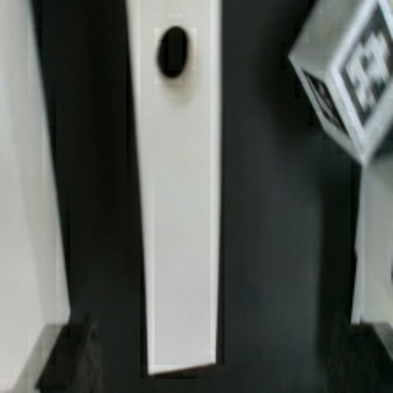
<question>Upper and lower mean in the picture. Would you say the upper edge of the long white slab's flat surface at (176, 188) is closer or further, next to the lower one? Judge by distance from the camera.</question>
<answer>closer</answer>
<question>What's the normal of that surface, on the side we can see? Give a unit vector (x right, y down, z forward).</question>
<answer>(0.15, 0.37, -0.92)</answer>
